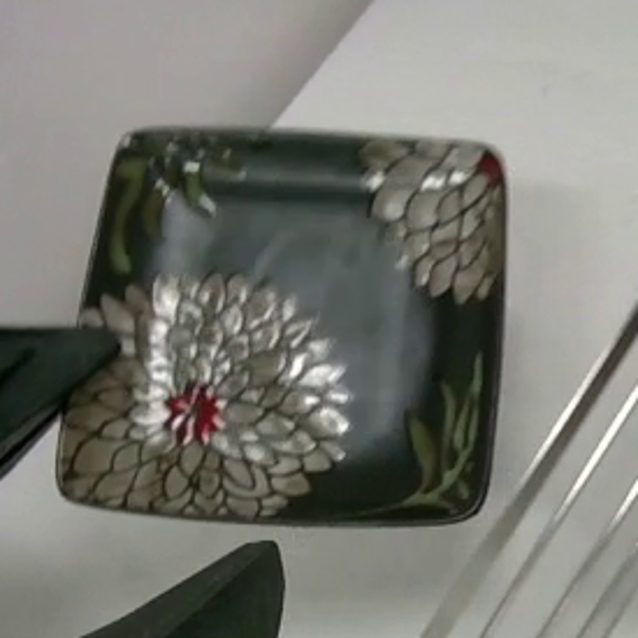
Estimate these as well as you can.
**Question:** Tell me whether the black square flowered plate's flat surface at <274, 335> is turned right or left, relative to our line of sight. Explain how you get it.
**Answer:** Normal (right, down, forward): x=-0.35, y=-0.26, z=-0.90
Result: Left

